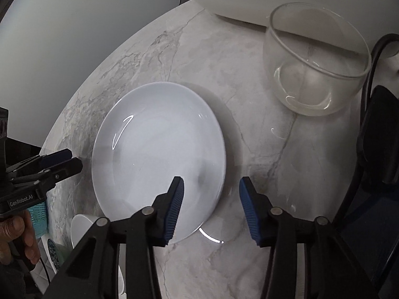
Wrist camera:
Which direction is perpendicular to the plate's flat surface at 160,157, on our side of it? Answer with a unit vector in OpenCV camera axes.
[-0.36, -0.18, -0.91]
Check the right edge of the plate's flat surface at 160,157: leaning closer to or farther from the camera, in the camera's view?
Closer
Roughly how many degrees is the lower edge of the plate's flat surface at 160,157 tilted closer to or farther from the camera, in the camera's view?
10 degrees closer
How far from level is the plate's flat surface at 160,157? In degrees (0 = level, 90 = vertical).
3 degrees
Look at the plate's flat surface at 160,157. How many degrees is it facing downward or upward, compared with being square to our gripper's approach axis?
29 degrees up
